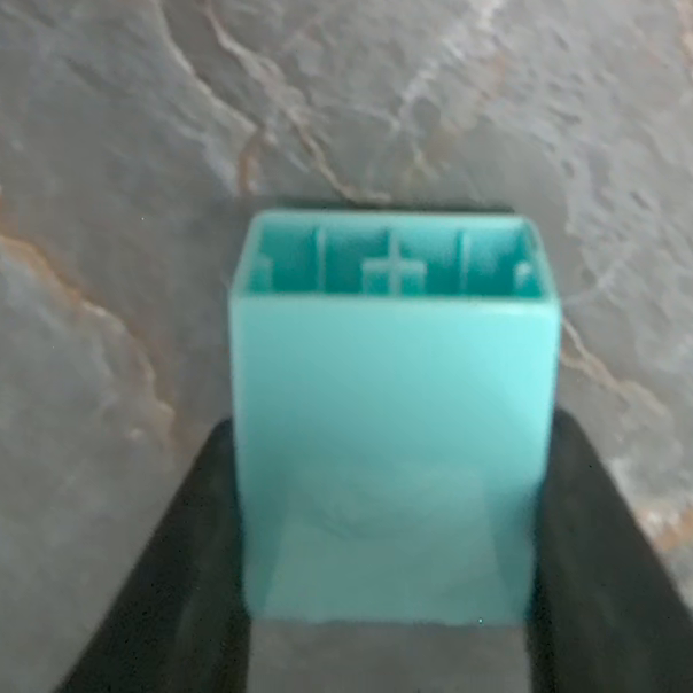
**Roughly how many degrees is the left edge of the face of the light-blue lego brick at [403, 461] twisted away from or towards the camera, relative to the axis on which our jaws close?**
0°

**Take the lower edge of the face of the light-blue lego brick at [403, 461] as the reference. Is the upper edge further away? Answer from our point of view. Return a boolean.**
false

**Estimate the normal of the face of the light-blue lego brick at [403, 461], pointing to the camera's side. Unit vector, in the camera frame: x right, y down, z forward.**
x=-0.05, y=0.56, z=-0.83

